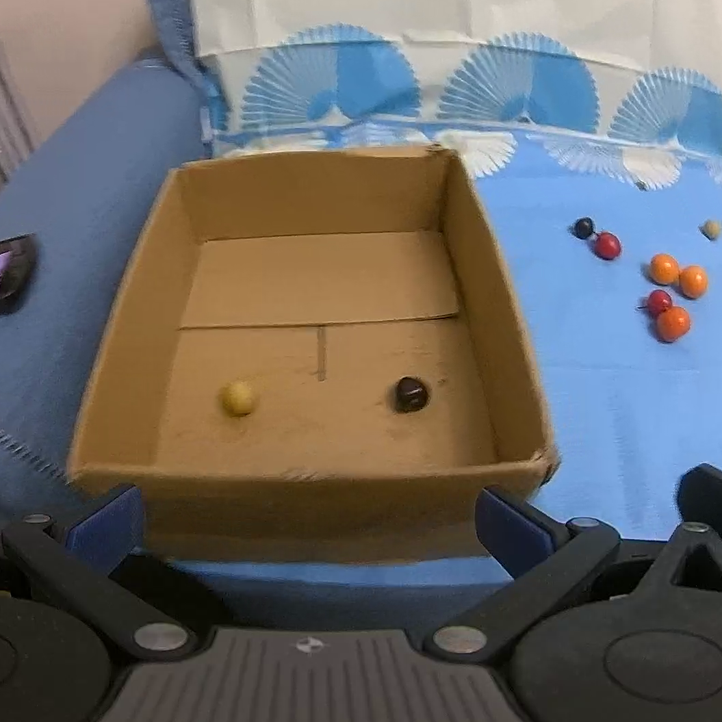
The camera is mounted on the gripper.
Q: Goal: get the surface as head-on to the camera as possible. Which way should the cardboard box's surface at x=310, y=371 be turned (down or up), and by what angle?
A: Turn it down by 37°
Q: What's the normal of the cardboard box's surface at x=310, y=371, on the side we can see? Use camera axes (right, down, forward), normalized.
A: [-0.02, -0.61, -0.79]
